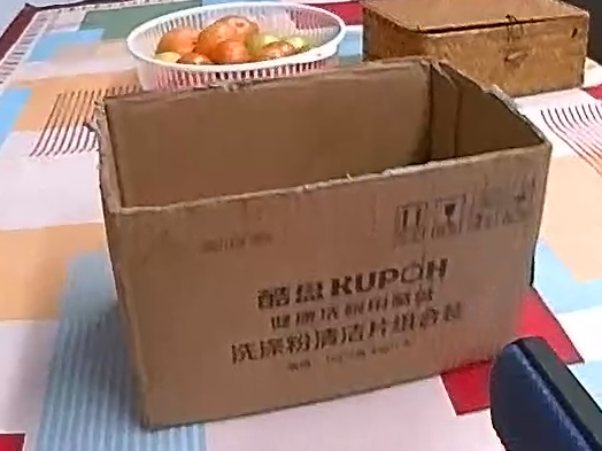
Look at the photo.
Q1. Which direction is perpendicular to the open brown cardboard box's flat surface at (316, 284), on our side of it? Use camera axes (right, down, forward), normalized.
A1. (0.25, 0.53, -0.81)

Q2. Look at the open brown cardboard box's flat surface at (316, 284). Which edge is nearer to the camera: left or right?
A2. The left edge.

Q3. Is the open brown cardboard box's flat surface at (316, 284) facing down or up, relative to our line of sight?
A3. Down.

